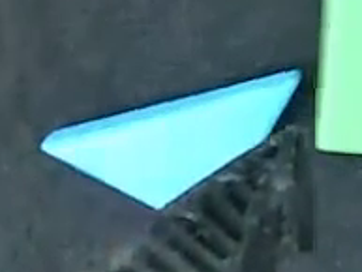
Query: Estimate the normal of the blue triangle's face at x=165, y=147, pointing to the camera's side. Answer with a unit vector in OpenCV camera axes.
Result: x=-0.28, y=0.35, z=-0.90
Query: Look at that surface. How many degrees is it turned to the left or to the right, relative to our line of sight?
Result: 18 deg left.
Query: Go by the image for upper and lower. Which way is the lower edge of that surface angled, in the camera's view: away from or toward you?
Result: Away.
